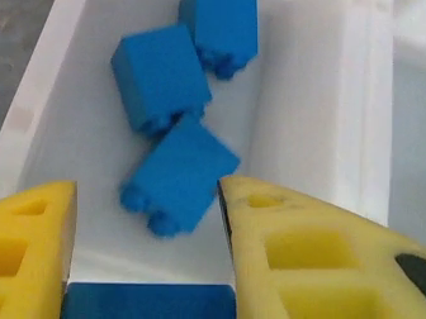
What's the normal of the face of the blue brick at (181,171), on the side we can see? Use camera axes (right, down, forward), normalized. x=0.34, y=-0.13, z=-0.93
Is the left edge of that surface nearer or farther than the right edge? Nearer
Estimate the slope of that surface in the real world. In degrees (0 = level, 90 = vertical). 2 degrees
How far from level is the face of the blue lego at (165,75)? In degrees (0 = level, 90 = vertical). 1 degree
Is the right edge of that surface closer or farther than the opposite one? Farther
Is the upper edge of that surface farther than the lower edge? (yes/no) Yes
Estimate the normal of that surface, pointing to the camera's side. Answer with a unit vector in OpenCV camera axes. x=0.34, y=-0.15, z=-0.93
